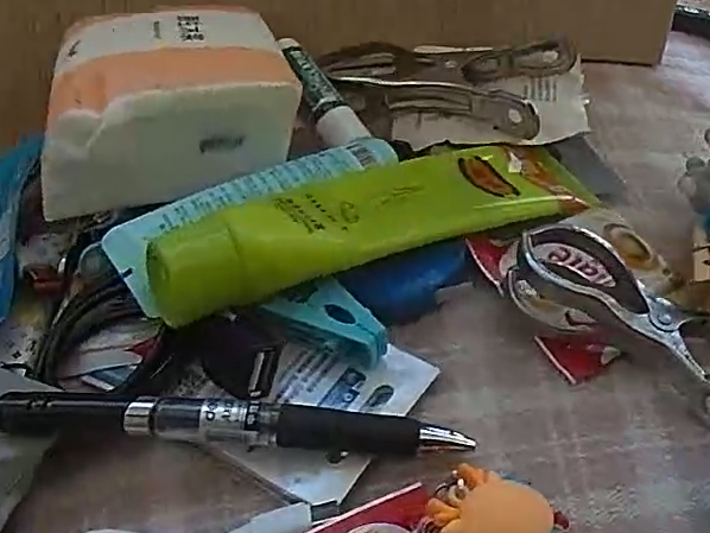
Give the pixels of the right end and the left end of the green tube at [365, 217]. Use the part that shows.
[586, 168] and [152, 296]

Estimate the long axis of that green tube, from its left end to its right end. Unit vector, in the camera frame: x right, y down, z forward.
x=0.81, y=-0.26, z=0.53

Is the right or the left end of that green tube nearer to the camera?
the left end

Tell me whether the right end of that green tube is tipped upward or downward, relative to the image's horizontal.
upward

